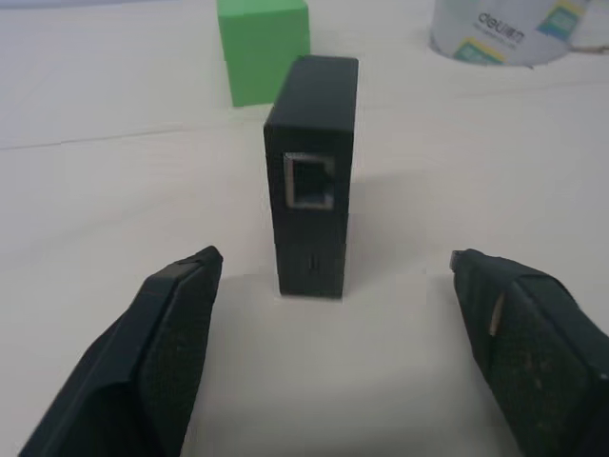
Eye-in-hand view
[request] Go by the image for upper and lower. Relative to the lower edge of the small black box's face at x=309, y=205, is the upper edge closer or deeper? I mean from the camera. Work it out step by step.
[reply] Normal (right, down, forward): x=-0.16, y=0.61, z=-0.77
Result: Closer
